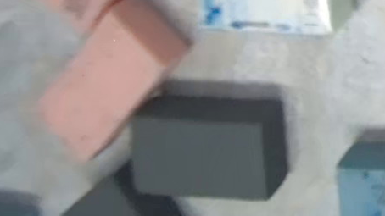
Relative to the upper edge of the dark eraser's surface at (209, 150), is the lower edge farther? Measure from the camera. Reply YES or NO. YES
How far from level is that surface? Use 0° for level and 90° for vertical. 0 deg
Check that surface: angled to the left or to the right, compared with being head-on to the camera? Left
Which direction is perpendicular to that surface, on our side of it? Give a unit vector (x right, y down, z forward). [-0.62, 0.50, -0.61]
